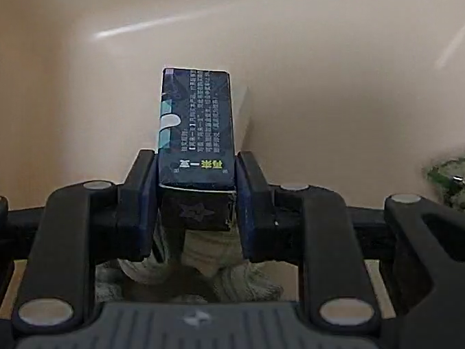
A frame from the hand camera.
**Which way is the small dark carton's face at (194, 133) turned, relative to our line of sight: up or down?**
up

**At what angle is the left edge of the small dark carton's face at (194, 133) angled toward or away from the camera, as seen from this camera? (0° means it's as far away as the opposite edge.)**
1° toward the camera

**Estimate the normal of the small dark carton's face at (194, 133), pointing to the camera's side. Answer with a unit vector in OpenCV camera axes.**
x=0.07, y=-0.62, z=-0.78

